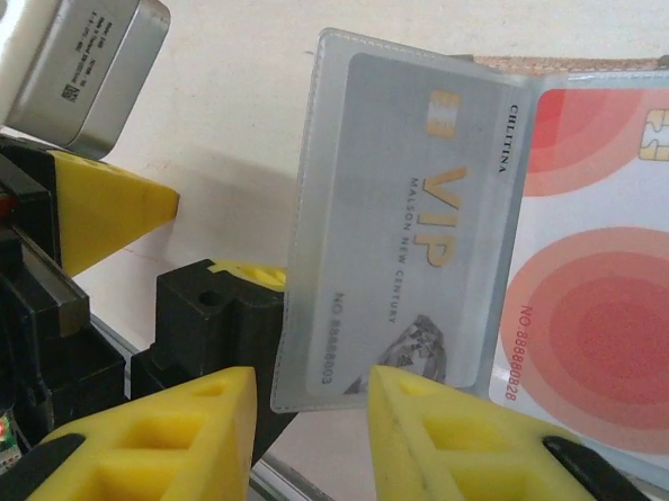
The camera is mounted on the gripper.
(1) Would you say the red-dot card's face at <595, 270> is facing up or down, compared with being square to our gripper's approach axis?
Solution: Up.
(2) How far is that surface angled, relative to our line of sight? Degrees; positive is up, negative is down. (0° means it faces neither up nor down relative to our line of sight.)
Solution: -8
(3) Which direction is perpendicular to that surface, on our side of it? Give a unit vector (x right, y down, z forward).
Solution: [-0.55, 0.10, -0.83]
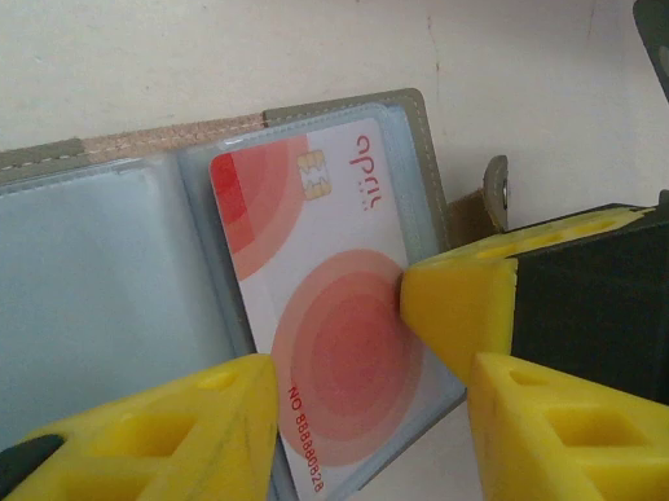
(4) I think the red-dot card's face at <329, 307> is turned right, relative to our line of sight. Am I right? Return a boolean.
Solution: True
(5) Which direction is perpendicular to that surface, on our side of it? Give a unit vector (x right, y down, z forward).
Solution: [0.65, 0.03, -0.76]
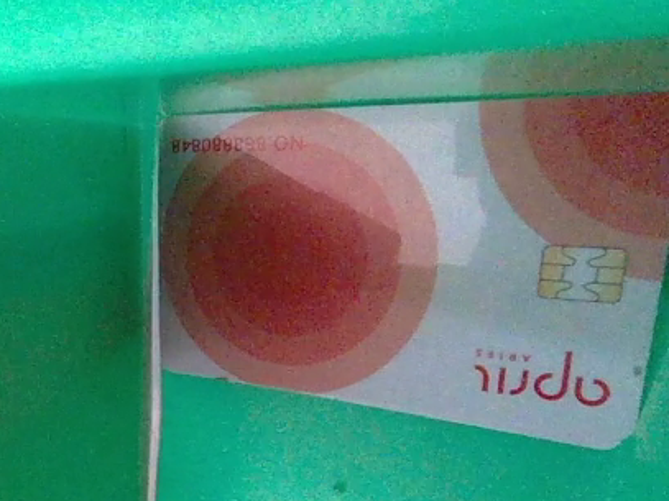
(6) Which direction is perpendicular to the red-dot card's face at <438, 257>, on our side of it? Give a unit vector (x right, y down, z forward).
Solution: [-0.27, 0.15, -0.95]
